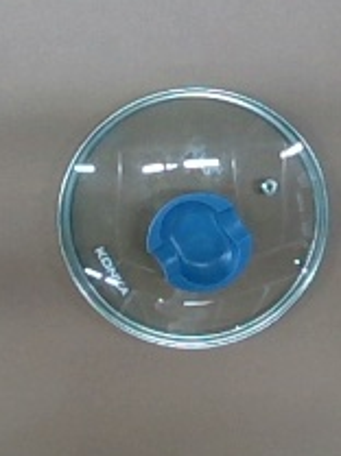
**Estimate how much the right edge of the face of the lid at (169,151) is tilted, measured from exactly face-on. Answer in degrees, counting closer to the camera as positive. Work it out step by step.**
Normal (right, down, forward): [0.05, 0.29, -0.96]
Result: -3

